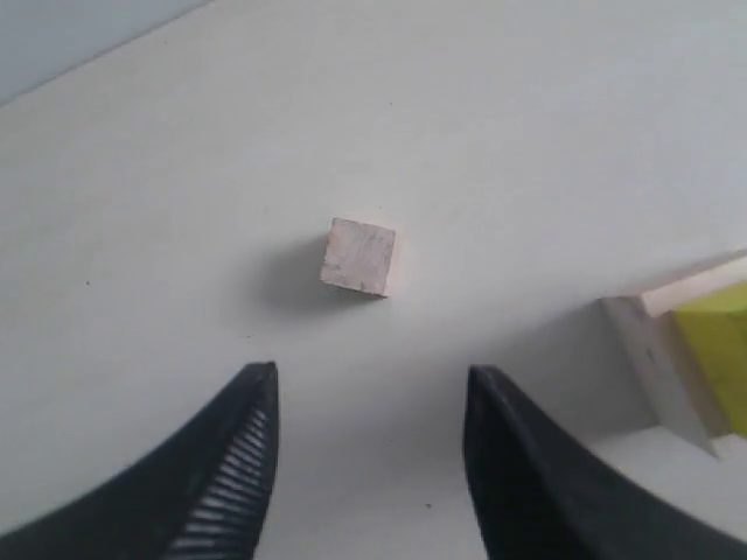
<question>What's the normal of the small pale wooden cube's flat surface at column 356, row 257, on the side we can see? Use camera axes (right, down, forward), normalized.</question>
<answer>(-0.13, -0.06, -0.99)</answer>
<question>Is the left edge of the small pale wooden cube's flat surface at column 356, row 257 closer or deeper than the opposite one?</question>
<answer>Deeper</answer>
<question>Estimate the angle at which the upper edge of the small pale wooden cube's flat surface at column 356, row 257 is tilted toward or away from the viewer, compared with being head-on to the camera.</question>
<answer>Away by 6°</answer>
